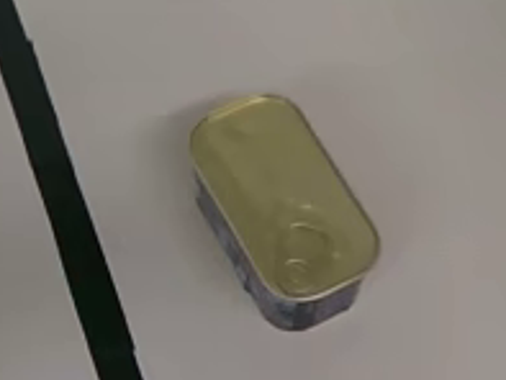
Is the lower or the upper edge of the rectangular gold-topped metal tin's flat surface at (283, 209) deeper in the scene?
upper
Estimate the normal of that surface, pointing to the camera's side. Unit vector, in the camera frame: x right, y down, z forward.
[0.02, -0.45, -0.89]
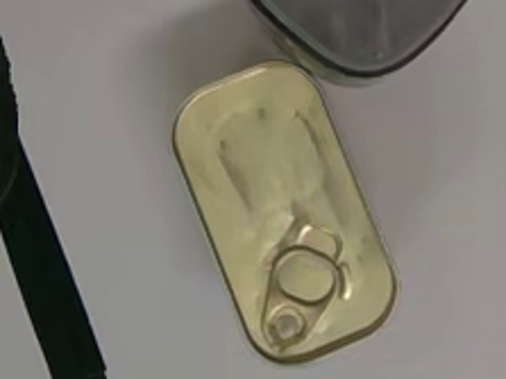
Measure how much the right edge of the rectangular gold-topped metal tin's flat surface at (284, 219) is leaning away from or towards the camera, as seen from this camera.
towards by 3°
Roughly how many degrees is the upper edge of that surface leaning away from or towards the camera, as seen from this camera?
towards by 7°
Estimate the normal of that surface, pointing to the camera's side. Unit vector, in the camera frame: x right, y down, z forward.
[-0.09, 0.10, -0.99]
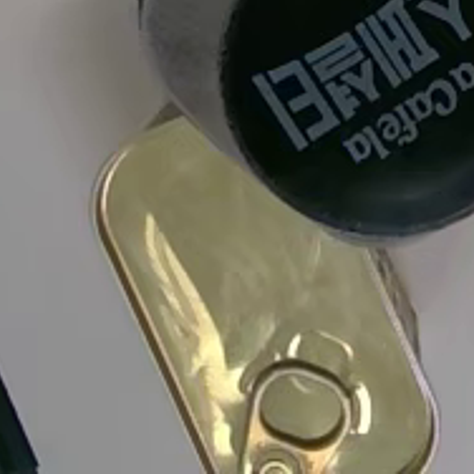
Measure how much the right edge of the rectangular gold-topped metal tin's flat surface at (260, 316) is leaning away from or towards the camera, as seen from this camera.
towards by 7°
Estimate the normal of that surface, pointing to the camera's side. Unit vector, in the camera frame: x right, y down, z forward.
[-0.13, 0.39, -0.91]
